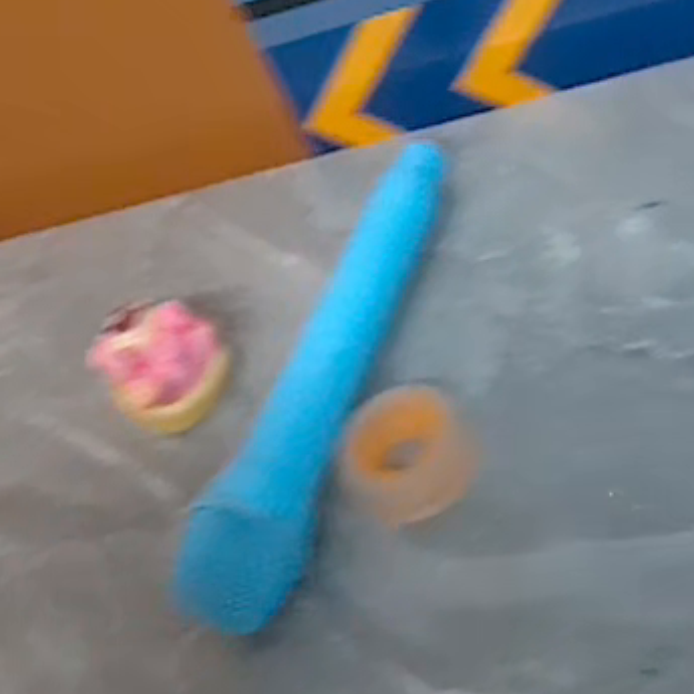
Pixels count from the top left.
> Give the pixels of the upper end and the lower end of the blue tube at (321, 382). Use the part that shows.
(431, 142) and (209, 626)
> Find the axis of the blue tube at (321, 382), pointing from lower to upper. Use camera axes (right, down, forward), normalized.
x=0.35, y=-0.72, z=0.59
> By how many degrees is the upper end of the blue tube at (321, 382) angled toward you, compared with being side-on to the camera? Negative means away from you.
-36
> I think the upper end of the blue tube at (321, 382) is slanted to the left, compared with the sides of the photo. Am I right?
no
